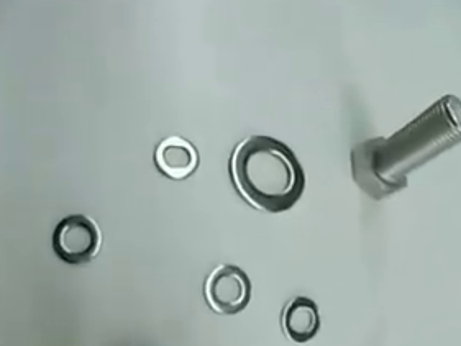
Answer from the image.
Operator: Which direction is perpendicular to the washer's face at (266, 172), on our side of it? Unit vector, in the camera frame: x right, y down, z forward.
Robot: [0.29, -0.40, -0.87]
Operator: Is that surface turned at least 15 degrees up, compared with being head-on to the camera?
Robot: yes
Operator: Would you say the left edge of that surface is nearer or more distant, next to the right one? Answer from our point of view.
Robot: nearer
